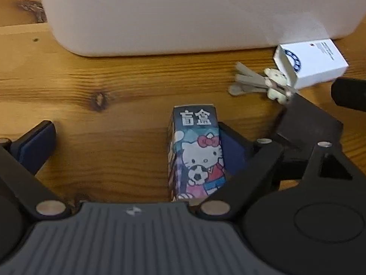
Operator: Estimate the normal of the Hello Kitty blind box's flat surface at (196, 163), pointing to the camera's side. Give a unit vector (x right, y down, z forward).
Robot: [0.10, -0.42, -0.90]
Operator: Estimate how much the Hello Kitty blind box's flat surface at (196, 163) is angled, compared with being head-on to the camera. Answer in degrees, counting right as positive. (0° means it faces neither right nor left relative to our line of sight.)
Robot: 9
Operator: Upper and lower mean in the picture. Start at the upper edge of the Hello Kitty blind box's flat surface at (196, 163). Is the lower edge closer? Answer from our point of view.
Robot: Yes.
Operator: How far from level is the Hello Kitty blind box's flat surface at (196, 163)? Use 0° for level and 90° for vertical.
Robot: 4°.
